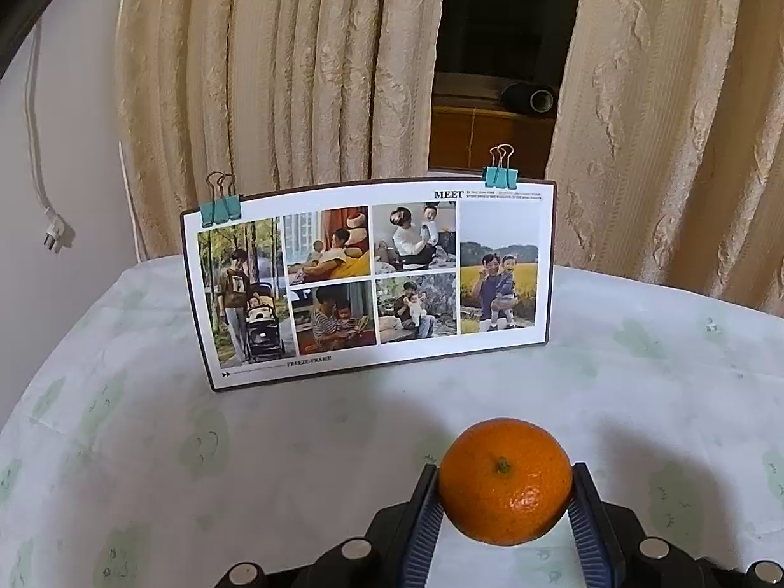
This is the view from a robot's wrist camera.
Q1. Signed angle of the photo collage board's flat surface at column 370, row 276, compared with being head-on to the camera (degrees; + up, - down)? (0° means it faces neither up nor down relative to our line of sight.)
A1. -11

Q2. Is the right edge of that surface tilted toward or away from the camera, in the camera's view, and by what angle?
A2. Away from the camera by 3 degrees.

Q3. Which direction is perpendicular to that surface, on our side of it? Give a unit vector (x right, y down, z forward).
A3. x=0.11, y=0.23, z=-0.97

